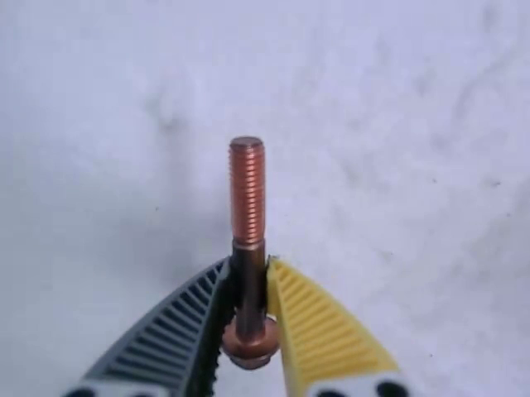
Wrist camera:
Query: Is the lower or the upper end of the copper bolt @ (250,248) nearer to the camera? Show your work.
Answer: Ends: upper (248,136); lower (252,369)
Axis, lower to upper (right, down, forward): (0.00, -0.91, -0.41)
Result: Upper
